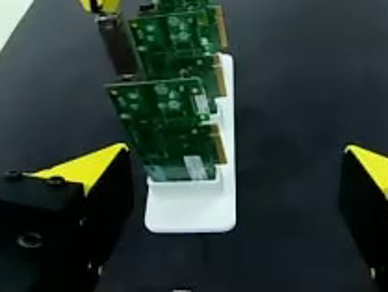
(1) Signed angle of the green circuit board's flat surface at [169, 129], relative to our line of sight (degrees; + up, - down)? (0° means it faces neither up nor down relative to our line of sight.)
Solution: -50
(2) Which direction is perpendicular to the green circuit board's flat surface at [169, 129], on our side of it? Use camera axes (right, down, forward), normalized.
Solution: (-0.04, 0.79, -0.62)
